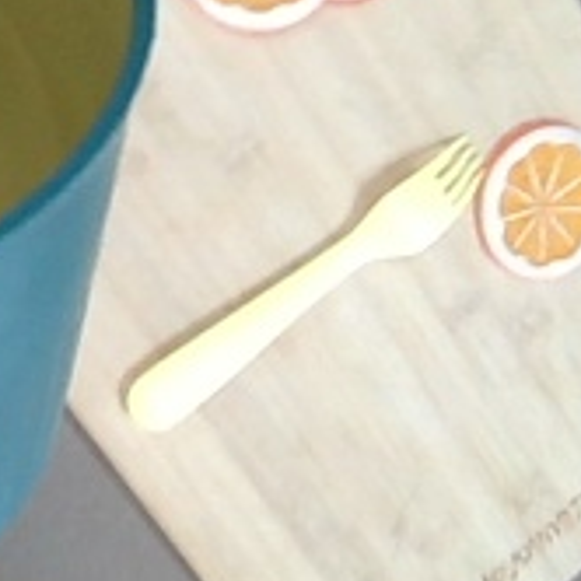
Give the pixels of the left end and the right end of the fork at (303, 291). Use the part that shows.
(129, 415) and (486, 160)

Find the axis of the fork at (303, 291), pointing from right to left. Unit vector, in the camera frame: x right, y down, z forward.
(-0.77, 0.57, -0.27)

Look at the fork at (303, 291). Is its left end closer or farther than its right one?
Closer

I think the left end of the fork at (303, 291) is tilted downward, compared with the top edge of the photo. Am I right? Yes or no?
Yes

